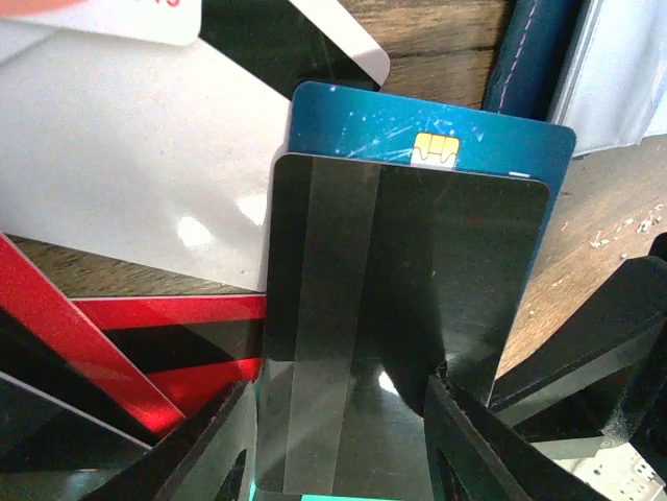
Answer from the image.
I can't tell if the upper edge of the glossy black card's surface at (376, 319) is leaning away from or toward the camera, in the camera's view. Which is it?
toward
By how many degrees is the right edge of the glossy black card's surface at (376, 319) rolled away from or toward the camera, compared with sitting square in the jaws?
away by 3°
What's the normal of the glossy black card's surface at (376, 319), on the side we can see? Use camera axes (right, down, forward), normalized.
(0.04, 0.37, -0.93)
